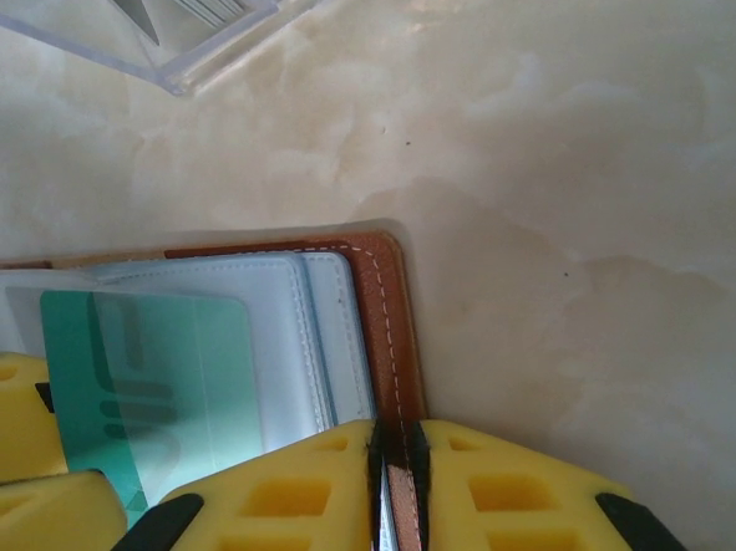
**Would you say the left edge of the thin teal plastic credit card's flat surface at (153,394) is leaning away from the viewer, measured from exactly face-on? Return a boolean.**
True

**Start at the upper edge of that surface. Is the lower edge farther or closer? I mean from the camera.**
Farther

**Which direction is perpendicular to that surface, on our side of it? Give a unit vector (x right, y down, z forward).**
x=-0.31, y=0.22, z=-0.92

